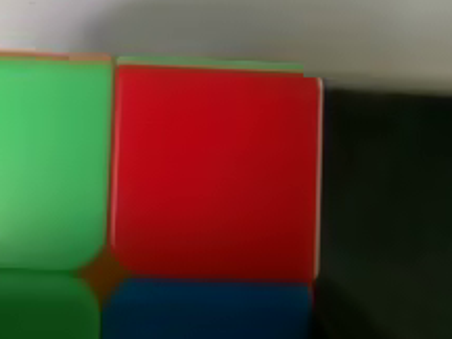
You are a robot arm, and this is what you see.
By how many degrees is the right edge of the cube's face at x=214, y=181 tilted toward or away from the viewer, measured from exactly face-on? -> Away by 11°
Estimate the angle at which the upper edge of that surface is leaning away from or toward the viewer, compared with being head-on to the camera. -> Toward by 6°
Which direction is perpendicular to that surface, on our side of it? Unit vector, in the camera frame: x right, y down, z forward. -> [0.21, 0.08, -0.98]
